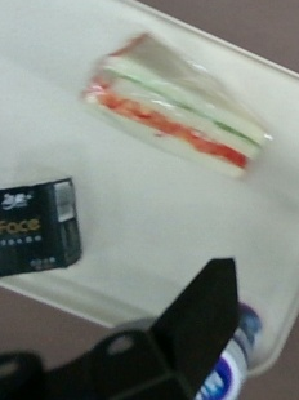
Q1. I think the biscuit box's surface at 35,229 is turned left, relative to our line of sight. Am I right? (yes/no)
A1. Yes.

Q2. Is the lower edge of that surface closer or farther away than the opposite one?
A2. Farther away.

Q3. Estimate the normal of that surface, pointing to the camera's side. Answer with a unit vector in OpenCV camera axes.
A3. x=-0.34, y=0.18, z=-0.92

